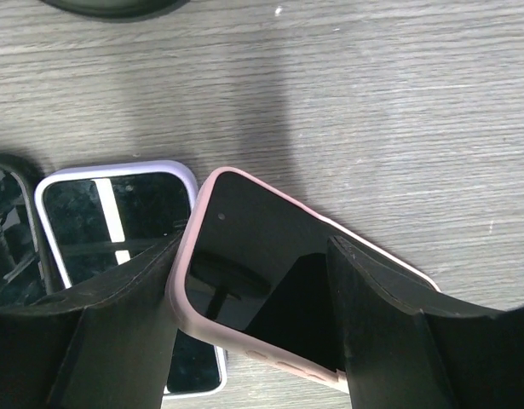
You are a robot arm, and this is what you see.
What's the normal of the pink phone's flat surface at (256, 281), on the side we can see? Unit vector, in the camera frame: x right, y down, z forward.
x=0.57, y=-0.54, z=-0.62
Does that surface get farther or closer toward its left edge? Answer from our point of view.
Closer.
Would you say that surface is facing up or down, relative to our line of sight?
Up.
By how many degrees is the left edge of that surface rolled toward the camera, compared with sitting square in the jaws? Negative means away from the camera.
34
